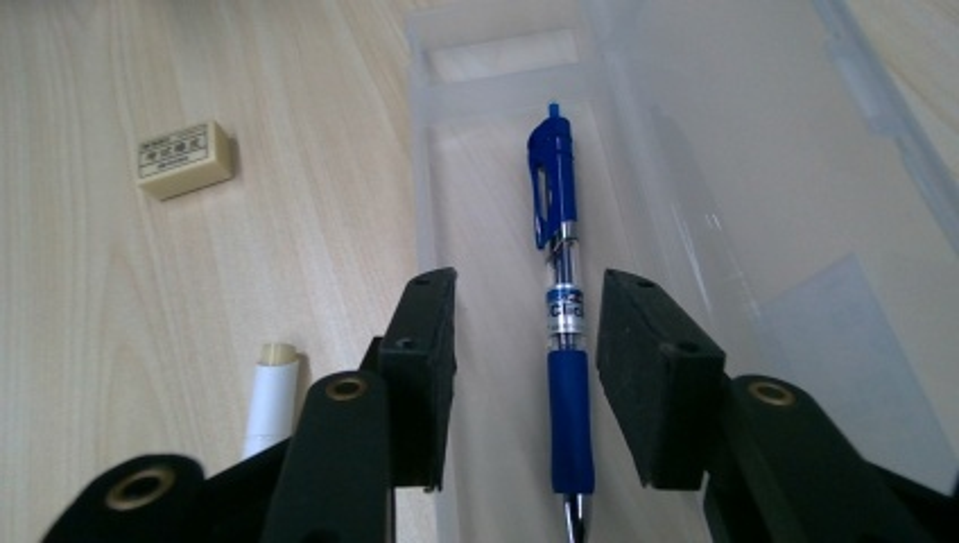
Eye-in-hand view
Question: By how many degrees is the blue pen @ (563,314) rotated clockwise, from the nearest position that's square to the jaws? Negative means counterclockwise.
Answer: 0

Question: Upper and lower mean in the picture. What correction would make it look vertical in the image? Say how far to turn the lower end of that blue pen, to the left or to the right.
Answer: turn it left by 4°

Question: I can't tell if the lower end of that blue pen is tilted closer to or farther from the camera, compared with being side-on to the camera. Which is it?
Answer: closer

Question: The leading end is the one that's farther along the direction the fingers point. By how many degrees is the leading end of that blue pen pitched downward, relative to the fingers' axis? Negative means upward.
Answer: -48

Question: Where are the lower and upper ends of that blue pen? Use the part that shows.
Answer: (580,541) and (547,105)

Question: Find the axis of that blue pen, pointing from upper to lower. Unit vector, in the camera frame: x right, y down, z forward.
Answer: [0.00, 0.91, -0.41]

